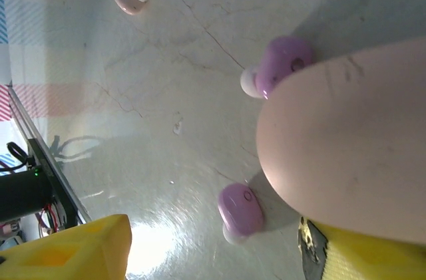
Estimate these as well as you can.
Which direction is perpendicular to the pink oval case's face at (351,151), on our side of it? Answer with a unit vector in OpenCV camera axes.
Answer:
(-0.72, 0.21, -0.66)
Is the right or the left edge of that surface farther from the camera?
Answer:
the left edge
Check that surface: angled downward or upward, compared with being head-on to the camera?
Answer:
downward
